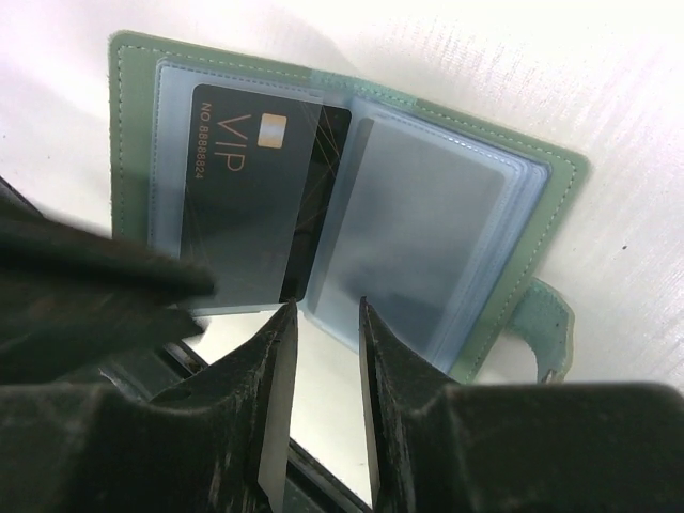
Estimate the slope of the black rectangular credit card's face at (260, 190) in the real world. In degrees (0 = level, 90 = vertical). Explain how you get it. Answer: Normal (right, down, forward): [0.44, 0.51, -0.74]
Up: [-0.53, 0.30, -0.80]
Result: 59 degrees
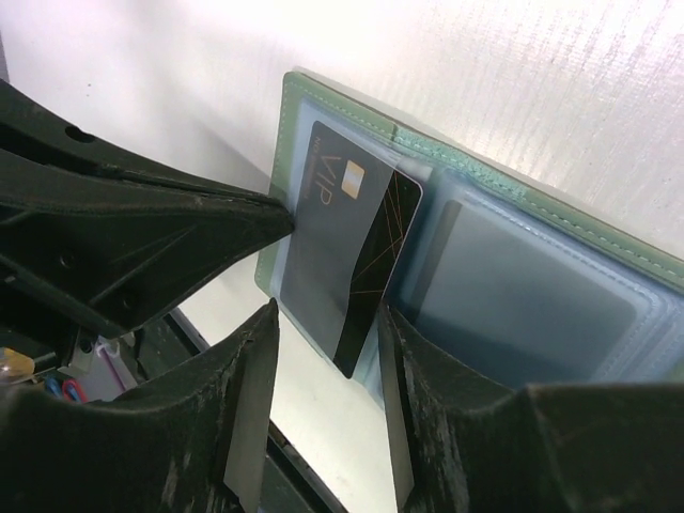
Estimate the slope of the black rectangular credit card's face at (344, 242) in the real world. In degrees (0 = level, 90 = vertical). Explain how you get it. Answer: Normal (right, down, forward): [-0.73, 0.22, -0.64]
Up: [-0.68, 0.26, -0.68]
Result: 4 degrees
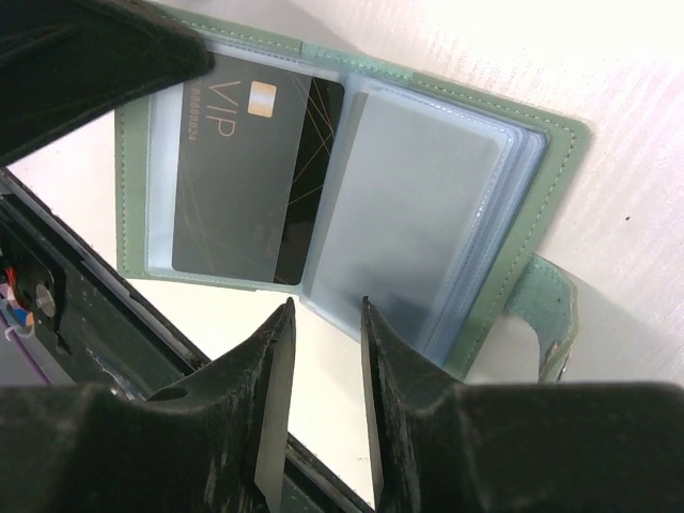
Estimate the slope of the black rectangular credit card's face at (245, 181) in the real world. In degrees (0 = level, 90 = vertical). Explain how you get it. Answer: Normal (right, down, forward): [0.19, 0.49, -0.85]
Up: [-0.55, 0.26, -0.79]
Result: 45 degrees
